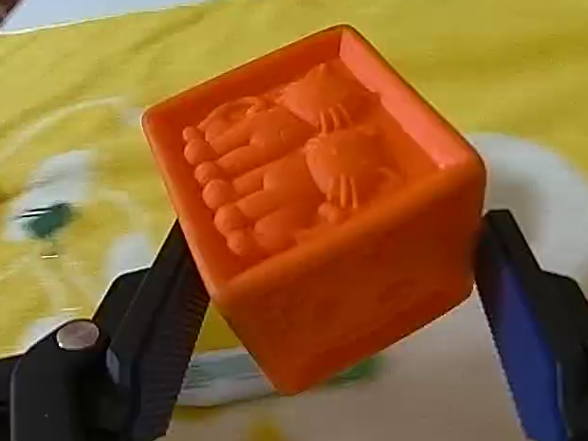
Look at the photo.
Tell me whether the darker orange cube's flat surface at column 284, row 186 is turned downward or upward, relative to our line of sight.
Upward
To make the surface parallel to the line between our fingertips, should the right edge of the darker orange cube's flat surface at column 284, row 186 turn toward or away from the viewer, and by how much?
Turn it away from the viewer by 8°
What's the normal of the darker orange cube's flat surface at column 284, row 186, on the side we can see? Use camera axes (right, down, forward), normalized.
[-0.20, -0.57, -0.80]
